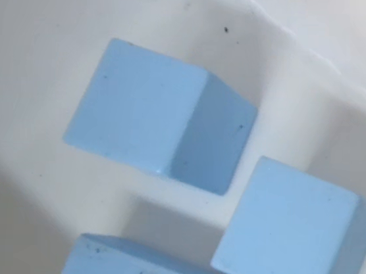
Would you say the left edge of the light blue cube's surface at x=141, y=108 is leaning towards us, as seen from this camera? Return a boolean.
false

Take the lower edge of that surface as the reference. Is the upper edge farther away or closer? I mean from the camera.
farther away

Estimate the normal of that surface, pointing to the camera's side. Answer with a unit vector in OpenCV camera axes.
[-0.51, -0.25, -0.82]

